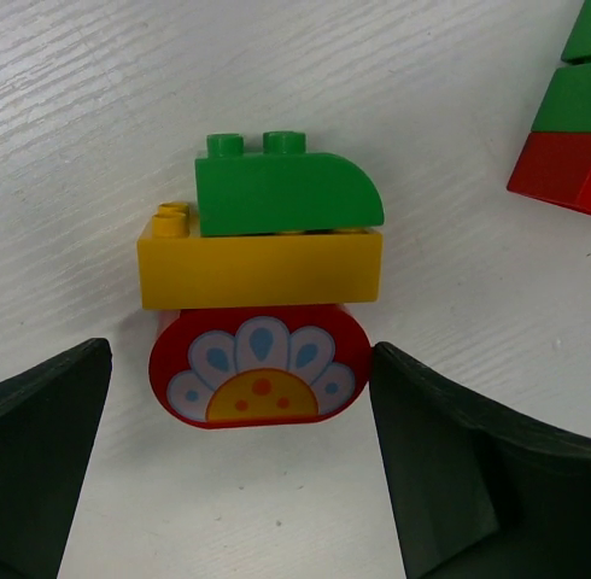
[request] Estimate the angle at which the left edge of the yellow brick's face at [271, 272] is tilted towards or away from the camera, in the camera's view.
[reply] 7 degrees towards the camera
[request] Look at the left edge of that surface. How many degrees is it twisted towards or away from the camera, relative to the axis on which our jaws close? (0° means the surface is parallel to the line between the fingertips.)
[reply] 5 degrees towards the camera
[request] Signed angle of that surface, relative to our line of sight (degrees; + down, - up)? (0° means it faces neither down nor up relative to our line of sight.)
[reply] 16
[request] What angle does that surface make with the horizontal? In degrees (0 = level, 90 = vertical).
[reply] 1 degree
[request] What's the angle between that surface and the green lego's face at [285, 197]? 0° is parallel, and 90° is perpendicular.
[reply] 2 degrees
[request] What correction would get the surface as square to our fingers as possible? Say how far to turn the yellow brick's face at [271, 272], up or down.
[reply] Turn it 31 degrees down
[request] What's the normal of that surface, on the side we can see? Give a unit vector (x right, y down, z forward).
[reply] [0.17, 0.32, -0.93]
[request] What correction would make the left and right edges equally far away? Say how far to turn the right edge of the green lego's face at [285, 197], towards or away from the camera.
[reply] Turn it 8 degrees towards the camera
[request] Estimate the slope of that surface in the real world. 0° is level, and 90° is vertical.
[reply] 4 degrees
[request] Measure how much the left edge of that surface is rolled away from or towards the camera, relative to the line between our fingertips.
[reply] 4 degrees towards the camera
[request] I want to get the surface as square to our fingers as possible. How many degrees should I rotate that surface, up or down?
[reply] Turn it 34 degrees down
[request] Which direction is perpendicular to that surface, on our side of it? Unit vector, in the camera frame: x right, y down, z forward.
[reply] [0.16, 0.28, -0.95]
